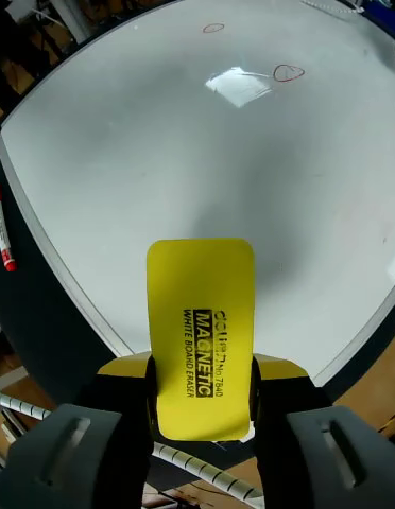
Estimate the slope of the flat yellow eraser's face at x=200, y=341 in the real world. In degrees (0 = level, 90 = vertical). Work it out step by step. Normal (right, down, forward): x=-0.04, y=-0.10, z=-0.99
Up: x=-0.08, y=-0.04, z=-1.00
Result: 4°
